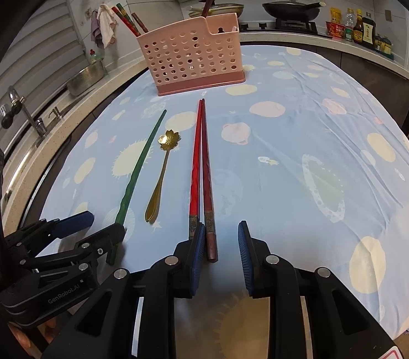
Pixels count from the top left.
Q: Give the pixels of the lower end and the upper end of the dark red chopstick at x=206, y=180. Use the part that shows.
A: x=213, y=262 and x=202, y=98
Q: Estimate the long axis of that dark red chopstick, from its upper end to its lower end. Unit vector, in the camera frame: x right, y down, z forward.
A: x=0.04, y=0.78, z=-0.62
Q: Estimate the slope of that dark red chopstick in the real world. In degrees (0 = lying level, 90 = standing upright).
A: 1 degree
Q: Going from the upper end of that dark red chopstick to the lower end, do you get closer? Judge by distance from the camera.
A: Yes
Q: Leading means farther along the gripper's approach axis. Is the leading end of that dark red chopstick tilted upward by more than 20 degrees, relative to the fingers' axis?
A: Yes
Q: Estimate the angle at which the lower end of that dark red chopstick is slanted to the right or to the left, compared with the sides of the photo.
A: 4 degrees right
